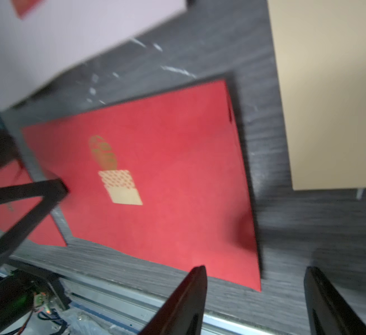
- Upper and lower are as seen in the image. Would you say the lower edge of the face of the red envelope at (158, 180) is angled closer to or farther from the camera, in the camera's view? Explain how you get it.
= Normal (right, down, forward): (-0.66, 0.36, -0.66)
Result: farther from the camera
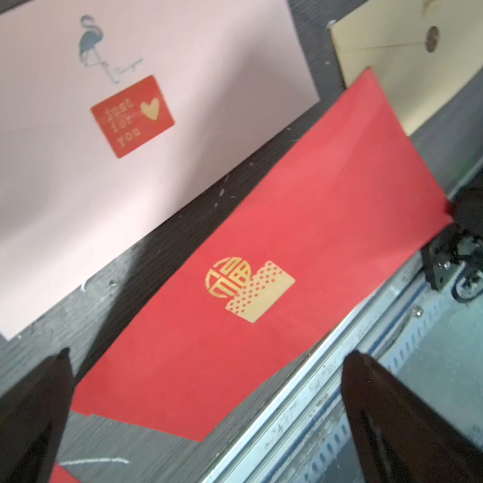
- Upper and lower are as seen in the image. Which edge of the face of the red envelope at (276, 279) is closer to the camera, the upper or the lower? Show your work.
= Normal (right, down, forward): (0.36, 0.53, -0.77)
Result: the upper edge
